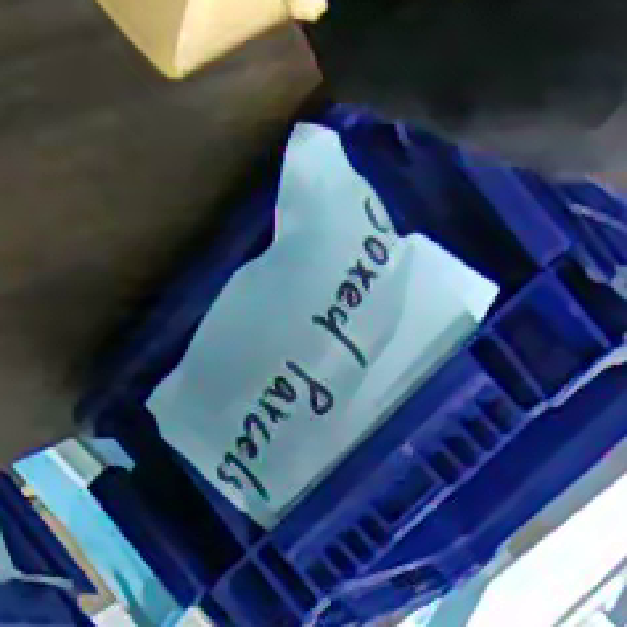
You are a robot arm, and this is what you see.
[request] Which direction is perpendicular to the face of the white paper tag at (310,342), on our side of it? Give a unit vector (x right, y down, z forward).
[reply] (-0.33, 0.11, -0.94)
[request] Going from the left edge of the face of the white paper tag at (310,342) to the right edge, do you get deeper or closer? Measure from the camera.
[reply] Closer.
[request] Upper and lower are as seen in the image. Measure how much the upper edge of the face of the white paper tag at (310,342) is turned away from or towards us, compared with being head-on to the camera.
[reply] Towards by 8°.
